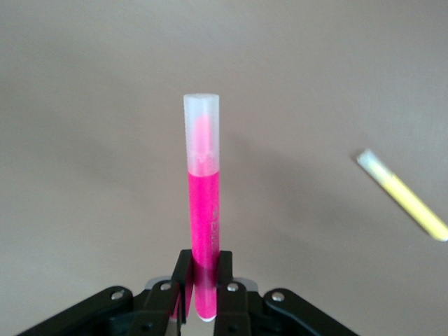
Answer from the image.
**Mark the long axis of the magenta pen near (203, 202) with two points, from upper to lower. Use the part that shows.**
(200, 94) and (207, 321)

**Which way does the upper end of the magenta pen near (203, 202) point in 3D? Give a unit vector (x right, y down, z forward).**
[-0.01, -0.96, -0.29]

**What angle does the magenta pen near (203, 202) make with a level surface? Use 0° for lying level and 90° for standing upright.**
0 deg

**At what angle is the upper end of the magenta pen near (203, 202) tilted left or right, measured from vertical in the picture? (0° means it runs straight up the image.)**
Left by 2 deg

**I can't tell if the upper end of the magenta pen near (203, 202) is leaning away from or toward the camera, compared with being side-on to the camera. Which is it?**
Toward

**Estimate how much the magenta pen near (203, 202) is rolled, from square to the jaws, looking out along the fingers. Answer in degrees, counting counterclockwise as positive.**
0

